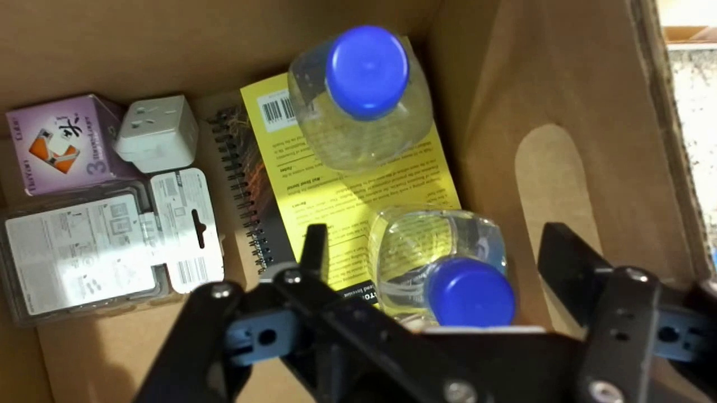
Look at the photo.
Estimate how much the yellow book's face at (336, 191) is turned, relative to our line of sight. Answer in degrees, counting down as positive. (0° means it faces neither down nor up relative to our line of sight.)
-3

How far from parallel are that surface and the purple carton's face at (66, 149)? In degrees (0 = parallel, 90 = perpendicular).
7 degrees

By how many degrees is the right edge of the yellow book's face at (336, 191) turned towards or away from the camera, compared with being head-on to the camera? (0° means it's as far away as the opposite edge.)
towards by 5 degrees

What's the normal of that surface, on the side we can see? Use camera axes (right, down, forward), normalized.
[-0.04, -0.02, -1.00]

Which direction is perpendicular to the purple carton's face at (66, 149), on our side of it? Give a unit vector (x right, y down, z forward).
[0.03, 0.08, -1.00]

